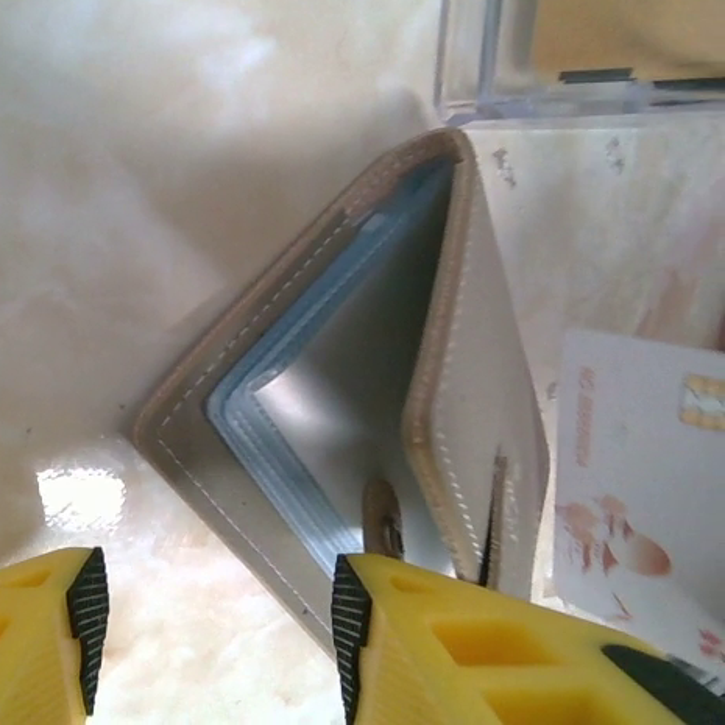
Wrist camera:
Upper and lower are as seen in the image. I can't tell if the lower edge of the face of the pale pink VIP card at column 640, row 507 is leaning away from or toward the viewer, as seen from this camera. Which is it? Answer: Away.
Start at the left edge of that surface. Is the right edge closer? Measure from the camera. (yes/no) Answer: Yes.
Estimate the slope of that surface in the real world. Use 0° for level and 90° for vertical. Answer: 86°.
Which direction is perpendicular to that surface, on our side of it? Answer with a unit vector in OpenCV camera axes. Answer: (-0.63, 0.46, -0.63)
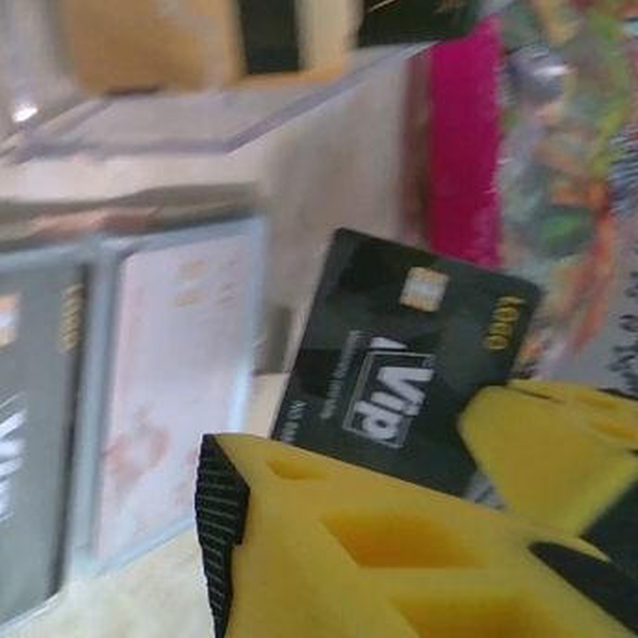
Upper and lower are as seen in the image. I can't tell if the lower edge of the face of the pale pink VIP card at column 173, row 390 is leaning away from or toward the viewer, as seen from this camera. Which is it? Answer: Away.
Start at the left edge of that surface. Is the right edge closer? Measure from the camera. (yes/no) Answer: No.
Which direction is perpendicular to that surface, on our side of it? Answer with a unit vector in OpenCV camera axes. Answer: (0.87, 0.27, -0.42)
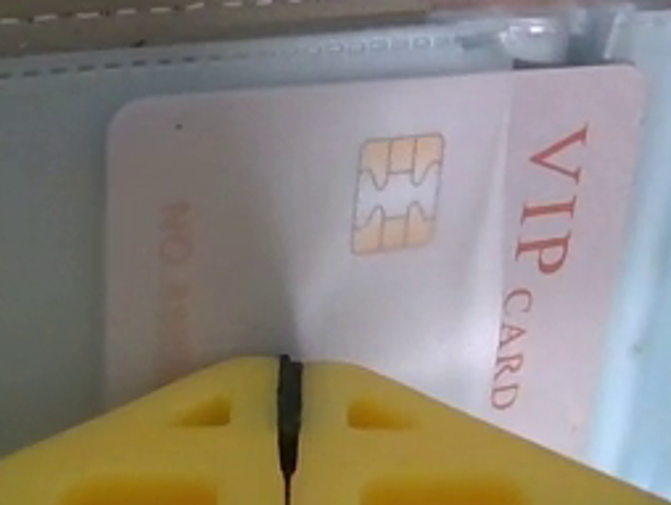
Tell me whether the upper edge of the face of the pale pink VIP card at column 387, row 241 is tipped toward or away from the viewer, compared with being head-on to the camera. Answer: Toward.
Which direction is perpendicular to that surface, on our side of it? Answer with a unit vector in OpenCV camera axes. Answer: (0.42, 0.44, -0.79)
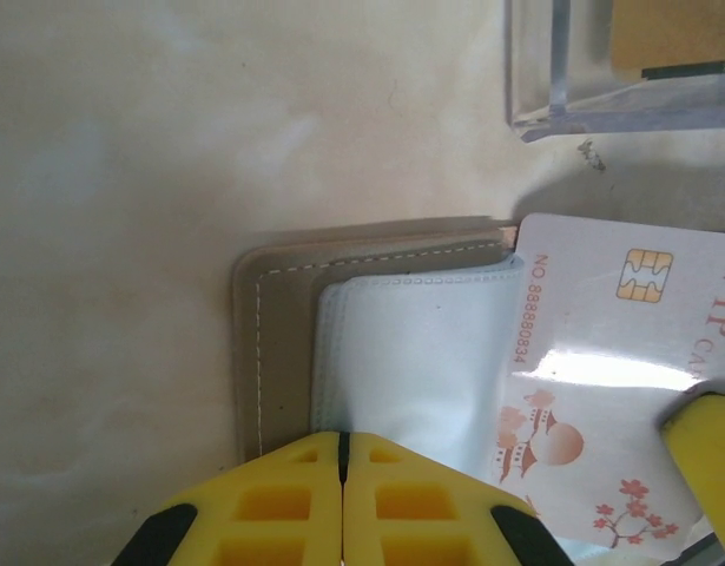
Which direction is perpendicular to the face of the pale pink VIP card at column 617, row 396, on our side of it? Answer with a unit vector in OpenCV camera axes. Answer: (-0.11, 0.30, -0.95)
